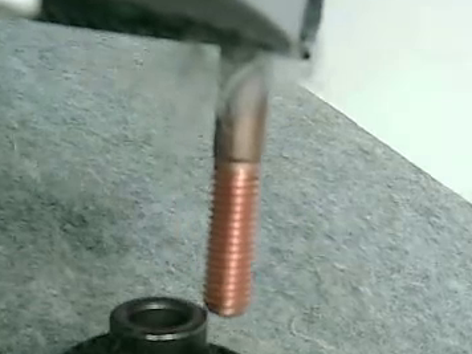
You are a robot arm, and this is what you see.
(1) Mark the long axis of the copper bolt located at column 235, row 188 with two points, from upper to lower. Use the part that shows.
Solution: column 246, row 53 and column 225, row 316
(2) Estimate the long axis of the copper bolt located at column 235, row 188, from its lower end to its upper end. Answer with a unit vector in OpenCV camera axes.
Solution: (0.07, -0.99, -0.07)
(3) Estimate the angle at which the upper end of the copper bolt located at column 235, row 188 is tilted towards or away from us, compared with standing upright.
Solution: away by 24°
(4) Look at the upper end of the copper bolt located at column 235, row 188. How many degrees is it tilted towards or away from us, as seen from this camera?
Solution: towards by 5°
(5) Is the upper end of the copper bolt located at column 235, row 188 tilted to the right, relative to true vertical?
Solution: no
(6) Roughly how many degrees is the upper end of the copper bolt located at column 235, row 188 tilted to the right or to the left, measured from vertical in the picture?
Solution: right by 4°
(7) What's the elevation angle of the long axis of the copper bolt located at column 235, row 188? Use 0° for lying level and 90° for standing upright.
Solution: 59°
